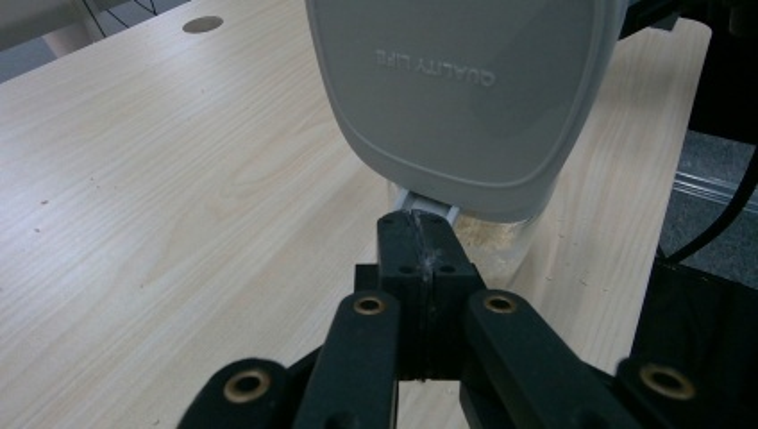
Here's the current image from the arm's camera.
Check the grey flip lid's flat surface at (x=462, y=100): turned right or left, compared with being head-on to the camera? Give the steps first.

Normal (right, down, forward): (-0.50, 0.66, -0.56)
Result: Left

